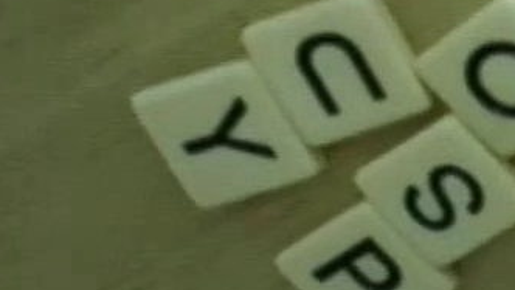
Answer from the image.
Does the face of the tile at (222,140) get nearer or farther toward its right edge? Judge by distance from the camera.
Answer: nearer
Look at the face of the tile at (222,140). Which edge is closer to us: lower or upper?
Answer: upper
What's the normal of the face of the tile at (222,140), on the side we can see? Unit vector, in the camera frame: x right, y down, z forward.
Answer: (-0.43, 0.43, -0.80)
